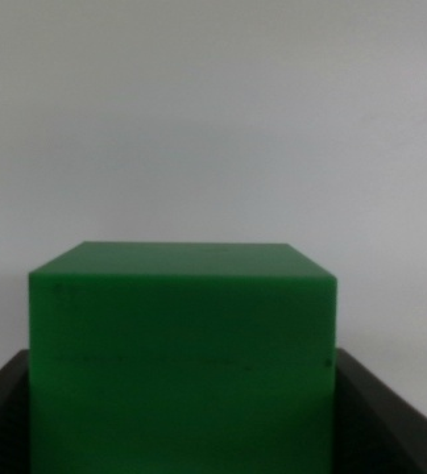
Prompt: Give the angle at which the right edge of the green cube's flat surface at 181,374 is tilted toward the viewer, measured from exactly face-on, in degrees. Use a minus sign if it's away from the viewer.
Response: -2

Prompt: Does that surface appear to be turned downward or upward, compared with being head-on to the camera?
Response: downward

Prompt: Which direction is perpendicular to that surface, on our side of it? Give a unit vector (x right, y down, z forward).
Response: x=0.09, y=0.13, z=-0.99

